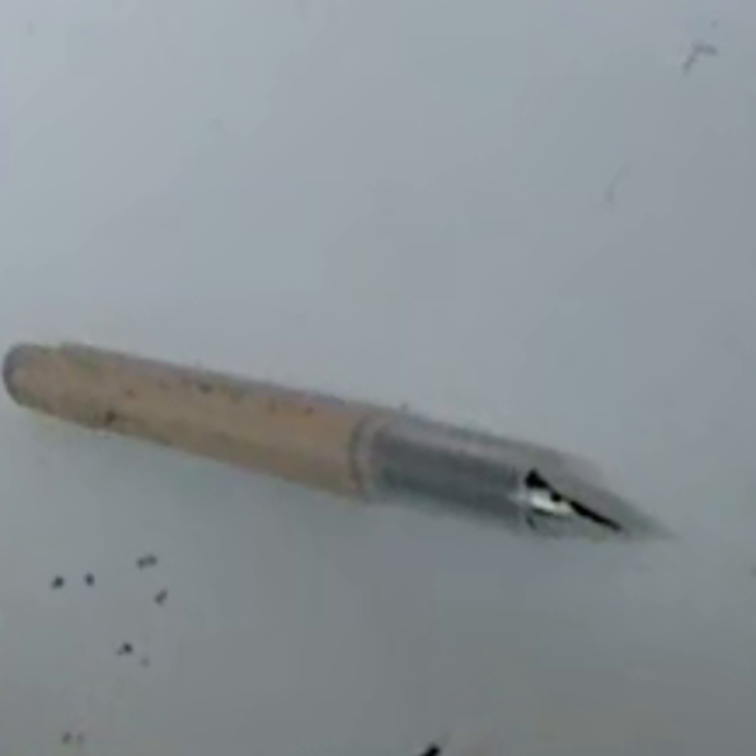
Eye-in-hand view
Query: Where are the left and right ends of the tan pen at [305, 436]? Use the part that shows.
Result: [4, 368] and [635, 510]
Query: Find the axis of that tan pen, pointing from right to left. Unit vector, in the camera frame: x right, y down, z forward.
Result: x=-0.79, y=-0.07, z=0.61
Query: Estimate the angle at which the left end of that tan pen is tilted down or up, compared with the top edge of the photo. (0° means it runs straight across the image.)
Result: up by 13°
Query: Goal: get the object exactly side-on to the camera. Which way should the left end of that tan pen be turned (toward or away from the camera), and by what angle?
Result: turn it toward the camera by 40°
